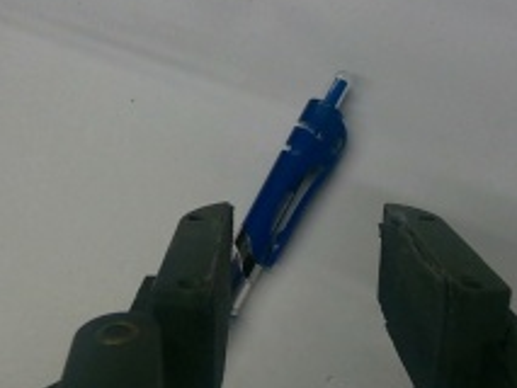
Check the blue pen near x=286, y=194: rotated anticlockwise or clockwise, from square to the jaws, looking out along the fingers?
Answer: clockwise
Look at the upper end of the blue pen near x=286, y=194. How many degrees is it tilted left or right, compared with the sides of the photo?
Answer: 29° right
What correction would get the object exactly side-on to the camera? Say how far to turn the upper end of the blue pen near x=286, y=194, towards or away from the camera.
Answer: turn it 2° away from the camera
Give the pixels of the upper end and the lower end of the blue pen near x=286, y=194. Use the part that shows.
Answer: x=350, y=77 and x=223, y=308
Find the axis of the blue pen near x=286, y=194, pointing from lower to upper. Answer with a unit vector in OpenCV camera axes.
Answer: x=0.47, y=-0.88, z=-0.05
